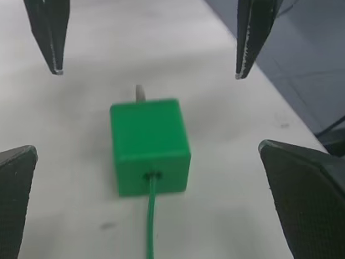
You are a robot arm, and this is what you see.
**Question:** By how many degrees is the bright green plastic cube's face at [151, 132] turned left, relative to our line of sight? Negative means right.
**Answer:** -1

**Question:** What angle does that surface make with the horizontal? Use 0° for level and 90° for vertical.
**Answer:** 3°.

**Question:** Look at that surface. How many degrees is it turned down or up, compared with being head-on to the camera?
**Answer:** 38° up.

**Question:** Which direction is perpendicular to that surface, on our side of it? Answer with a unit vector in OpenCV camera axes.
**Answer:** x=0.06, y=-0.62, z=-0.79

